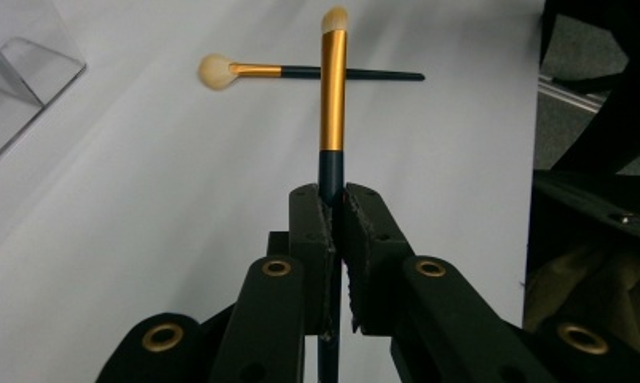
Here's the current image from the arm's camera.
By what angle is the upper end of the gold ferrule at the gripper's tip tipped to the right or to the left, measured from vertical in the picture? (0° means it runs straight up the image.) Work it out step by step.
Ends: upper (335, 31); lower (331, 149)
Result: Right by 2 degrees.

